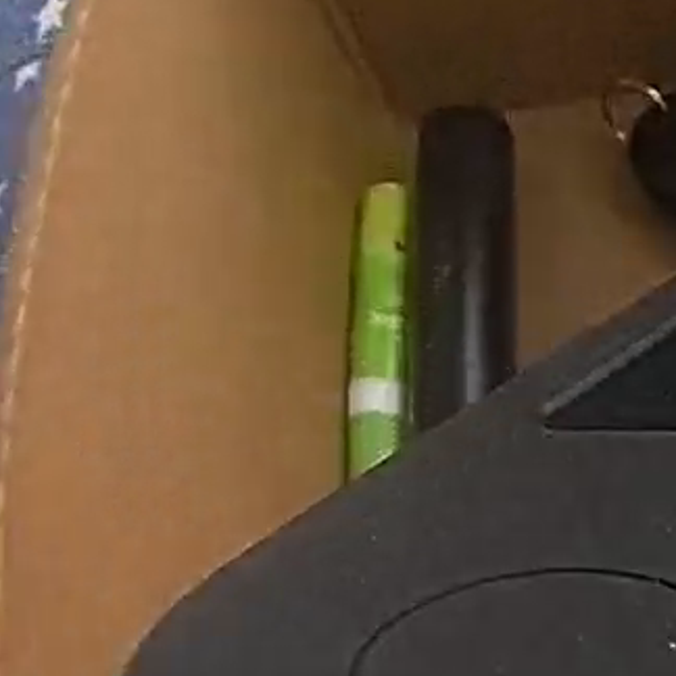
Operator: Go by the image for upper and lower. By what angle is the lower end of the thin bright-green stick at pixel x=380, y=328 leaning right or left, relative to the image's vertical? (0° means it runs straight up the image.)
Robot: 0°
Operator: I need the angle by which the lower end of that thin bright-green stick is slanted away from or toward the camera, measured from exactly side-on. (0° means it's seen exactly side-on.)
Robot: toward by 33°
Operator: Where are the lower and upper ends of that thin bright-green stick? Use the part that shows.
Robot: x=385, y=481 and x=383, y=175
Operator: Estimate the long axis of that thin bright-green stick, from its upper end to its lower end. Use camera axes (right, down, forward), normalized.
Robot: (-0.07, 0.85, -0.53)
